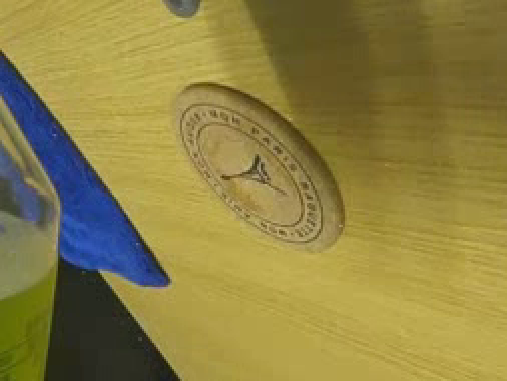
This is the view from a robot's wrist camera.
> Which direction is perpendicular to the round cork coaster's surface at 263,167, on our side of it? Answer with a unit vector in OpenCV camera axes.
[-0.63, 0.64, -0.44]
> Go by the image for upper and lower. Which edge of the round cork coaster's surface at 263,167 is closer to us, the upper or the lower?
Upper.
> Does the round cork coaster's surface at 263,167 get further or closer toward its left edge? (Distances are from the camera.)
Further.
